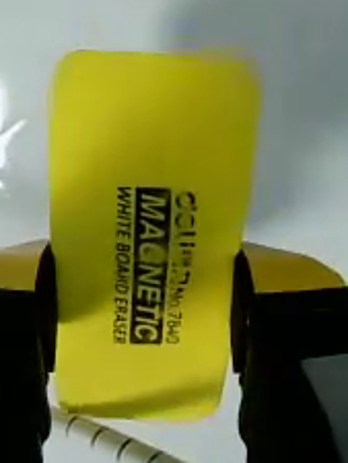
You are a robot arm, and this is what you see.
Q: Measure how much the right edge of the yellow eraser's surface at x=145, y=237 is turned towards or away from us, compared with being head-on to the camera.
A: 0 degrees
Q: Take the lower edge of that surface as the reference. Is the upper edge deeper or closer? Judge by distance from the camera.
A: closer
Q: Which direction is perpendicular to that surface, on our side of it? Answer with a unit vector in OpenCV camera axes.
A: [0.06, 0.35, -0.93]
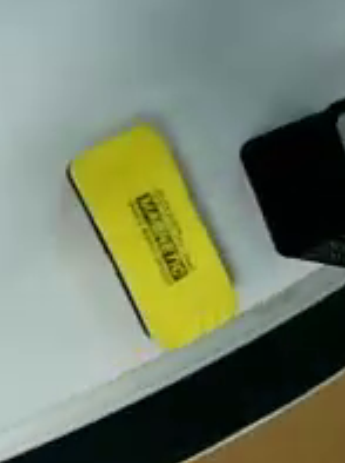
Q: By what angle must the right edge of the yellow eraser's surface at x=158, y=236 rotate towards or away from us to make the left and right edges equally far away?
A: turn it 16 degrees towards us
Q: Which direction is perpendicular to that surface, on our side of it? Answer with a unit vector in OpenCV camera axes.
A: [0.30, -0.01, -0.95]
